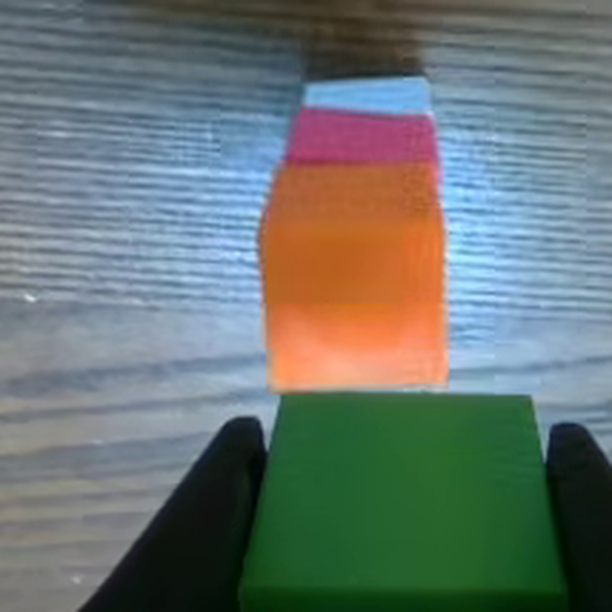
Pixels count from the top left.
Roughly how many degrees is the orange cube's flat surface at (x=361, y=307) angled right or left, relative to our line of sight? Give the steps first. Normal (right, down, forward): [-0.11, 0.39, -0.91]
Result: 3° left
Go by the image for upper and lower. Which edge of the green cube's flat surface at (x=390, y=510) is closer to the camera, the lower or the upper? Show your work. Normal (right, down, forward): [-0.06, -0.81, -0.58]
Result: The lower edge
